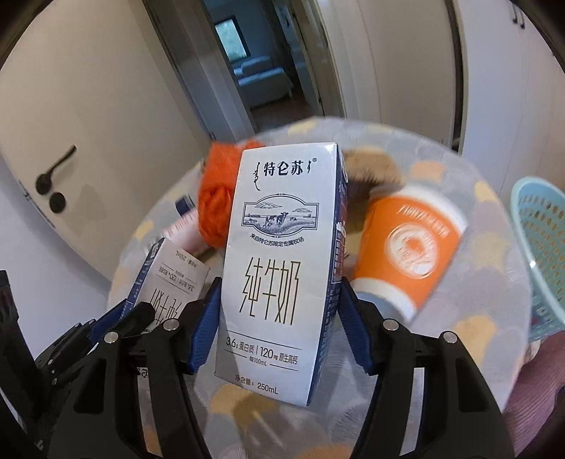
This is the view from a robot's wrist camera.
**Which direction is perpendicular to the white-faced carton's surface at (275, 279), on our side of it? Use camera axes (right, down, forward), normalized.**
[-0.35, -0.17, -0.92]

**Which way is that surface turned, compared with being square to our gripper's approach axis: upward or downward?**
Up.

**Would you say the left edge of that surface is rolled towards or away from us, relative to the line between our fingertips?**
Away.

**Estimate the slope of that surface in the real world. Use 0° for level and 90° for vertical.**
27 deg.

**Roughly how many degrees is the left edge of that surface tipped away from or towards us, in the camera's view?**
Away by 22 deg.

